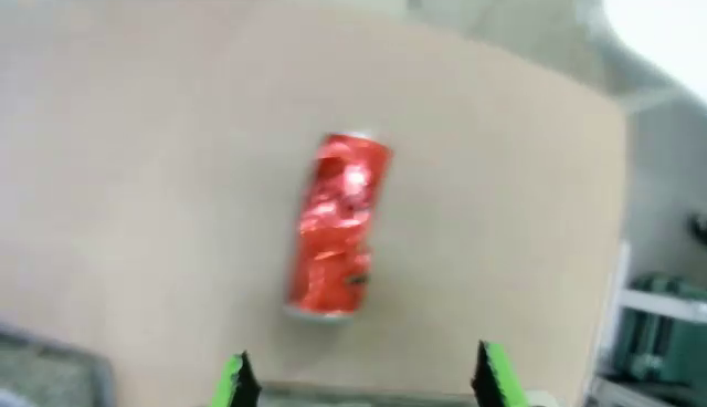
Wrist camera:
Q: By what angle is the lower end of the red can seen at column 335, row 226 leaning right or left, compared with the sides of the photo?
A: 11° left
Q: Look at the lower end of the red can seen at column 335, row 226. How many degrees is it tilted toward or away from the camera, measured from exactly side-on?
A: 1° toward
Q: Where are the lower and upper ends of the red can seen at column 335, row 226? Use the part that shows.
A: column 318, row 321 and column 354, row 131
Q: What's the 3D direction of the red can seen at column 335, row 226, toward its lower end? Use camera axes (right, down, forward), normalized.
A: (-0.19, 0.98, -0.08)
